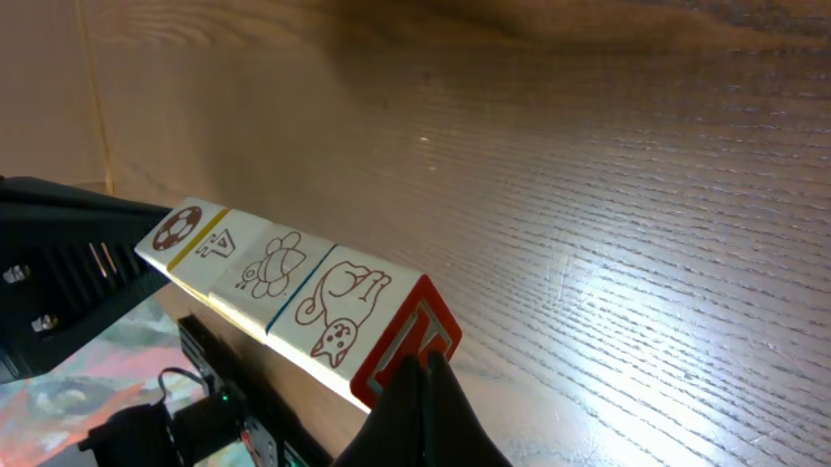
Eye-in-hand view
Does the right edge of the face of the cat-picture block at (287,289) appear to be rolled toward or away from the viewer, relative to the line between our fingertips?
Toward.

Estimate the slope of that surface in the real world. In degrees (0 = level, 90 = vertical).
54 degrees.

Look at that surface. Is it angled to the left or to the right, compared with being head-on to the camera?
Left.

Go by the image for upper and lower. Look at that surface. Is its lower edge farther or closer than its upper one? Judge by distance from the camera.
Closer.

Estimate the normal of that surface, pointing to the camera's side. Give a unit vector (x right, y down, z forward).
x=-0.35, y=-0.63, z=-0.70

